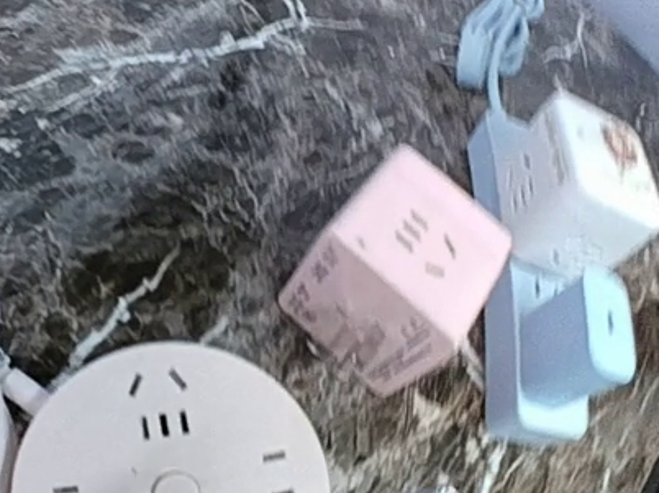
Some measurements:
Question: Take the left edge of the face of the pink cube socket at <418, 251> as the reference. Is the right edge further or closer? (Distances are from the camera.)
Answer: further

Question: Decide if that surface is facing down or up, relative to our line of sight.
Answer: up

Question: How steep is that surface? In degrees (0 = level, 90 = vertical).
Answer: 0 degrees

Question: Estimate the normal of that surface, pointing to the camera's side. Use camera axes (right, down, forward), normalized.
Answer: x=0.36, y=-0.49, z=-0.79

